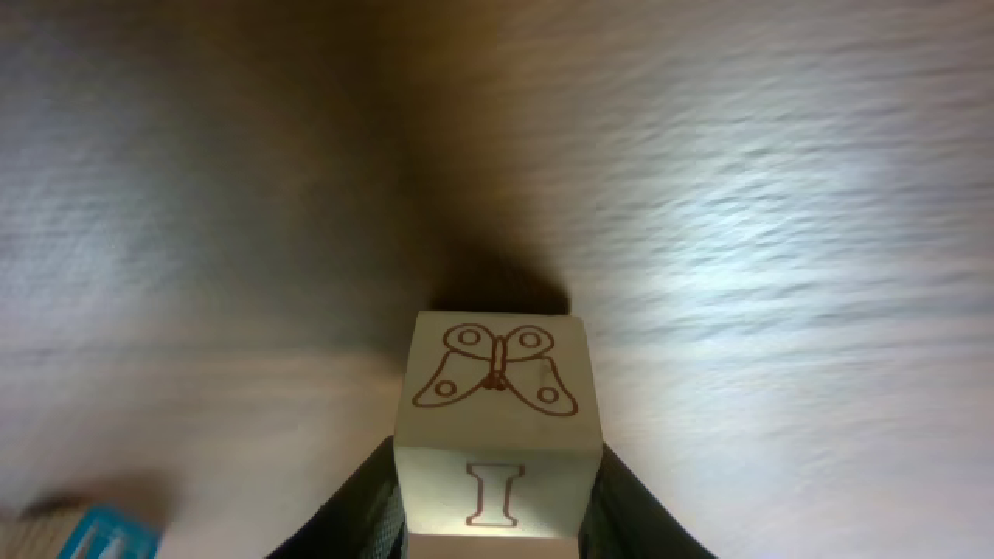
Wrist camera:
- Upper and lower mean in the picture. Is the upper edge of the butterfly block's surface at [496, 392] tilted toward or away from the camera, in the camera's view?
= Away
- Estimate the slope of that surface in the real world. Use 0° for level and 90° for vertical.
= 89°
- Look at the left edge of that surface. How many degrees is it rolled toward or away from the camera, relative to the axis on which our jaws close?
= 2° toward
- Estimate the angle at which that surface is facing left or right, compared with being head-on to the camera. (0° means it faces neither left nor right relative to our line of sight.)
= 2° right
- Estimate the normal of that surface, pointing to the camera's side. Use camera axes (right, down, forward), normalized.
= x=0.03, y=-0.77, z=-0.63
